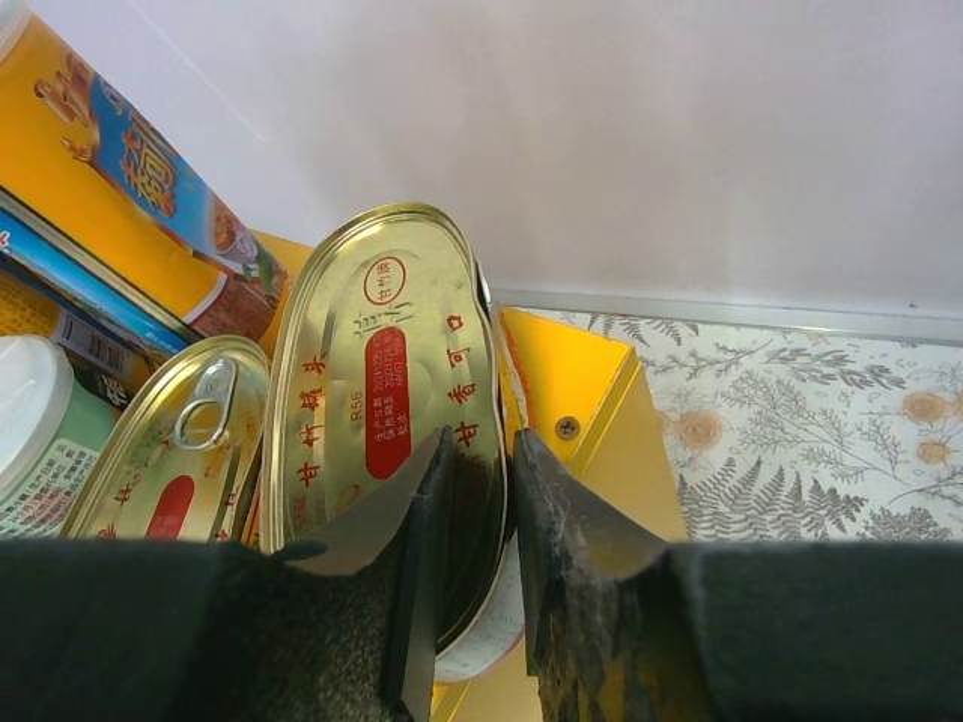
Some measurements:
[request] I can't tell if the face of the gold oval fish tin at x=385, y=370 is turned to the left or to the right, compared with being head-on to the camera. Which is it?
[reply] left
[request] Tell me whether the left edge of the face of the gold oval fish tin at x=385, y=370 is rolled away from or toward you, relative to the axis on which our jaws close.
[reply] away
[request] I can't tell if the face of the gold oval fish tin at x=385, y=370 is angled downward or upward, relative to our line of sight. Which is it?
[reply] up
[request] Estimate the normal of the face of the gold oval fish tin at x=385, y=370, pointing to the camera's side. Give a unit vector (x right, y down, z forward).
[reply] [-0.38, -0.46, -0.80]
